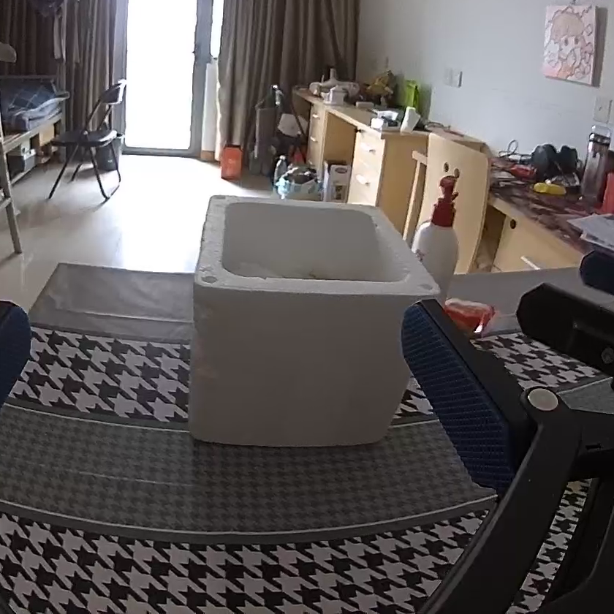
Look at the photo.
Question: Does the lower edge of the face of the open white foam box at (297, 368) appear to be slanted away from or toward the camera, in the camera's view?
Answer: Away

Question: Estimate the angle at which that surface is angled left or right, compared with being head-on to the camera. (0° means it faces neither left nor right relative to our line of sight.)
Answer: Right by 8 deg

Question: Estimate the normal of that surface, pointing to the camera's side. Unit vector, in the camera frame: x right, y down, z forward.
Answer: (0.13, 0.56, -0.82)

